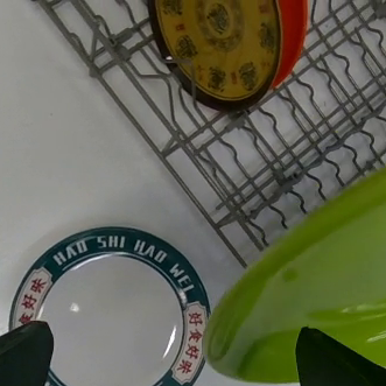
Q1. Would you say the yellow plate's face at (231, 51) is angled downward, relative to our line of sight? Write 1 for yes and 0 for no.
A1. 1

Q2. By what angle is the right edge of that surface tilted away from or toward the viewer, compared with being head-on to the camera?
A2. Toward the viewer by 41°

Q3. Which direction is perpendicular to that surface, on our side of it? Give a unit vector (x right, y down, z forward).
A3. (-0.68, 0.46, -0.57)

